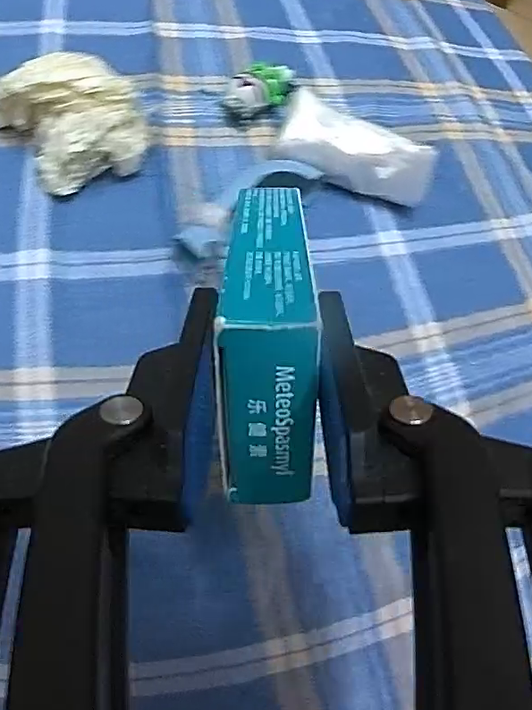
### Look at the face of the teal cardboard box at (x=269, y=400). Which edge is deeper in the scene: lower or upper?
lower

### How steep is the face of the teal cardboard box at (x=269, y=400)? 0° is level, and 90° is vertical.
52°

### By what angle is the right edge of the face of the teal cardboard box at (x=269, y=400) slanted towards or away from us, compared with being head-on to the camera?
away by 2°

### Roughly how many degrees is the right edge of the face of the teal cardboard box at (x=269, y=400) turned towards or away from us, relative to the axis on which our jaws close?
away by 2°

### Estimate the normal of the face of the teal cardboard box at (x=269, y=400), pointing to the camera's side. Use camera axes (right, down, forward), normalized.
(0.03, 0.49, -0.87)

